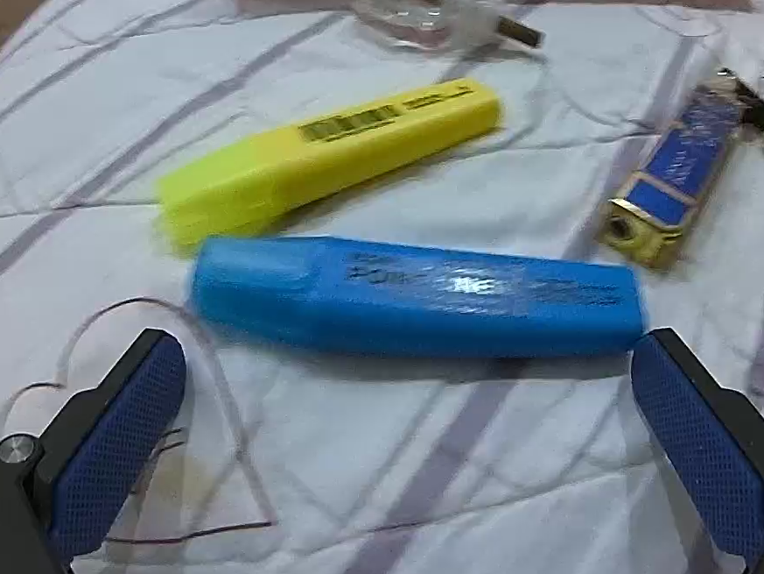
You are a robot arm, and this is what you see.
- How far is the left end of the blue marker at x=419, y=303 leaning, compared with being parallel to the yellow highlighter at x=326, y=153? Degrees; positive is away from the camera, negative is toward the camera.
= 16
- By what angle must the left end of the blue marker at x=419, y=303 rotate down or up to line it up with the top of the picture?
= turn it 4 degrees down
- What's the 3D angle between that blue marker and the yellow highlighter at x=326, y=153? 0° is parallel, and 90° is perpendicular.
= 34 degrees
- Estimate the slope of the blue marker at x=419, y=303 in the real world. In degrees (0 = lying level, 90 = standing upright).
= 1 degree
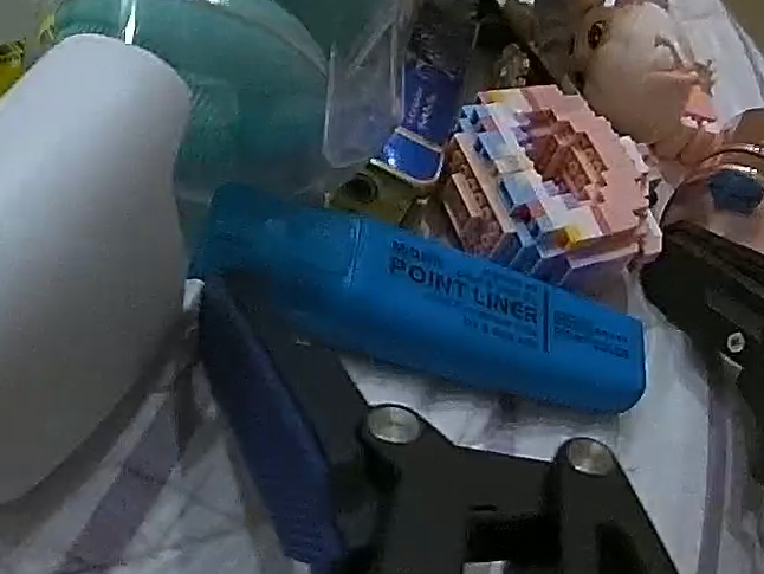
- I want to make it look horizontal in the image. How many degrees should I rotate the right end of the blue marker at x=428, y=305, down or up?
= turn it 22 degrees up
